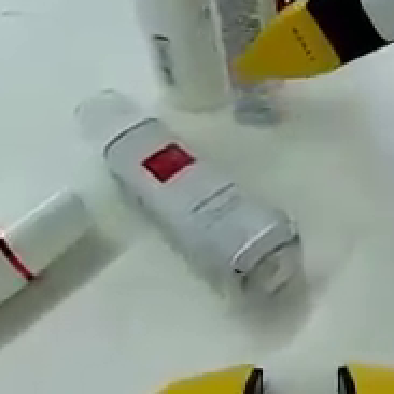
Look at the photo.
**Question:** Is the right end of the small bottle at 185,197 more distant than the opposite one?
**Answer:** No

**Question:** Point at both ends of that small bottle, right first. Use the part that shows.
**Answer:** 289,292 and 87,98

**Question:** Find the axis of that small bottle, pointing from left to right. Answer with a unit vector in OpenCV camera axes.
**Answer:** x=0.56, y=0.52, z=-0.64

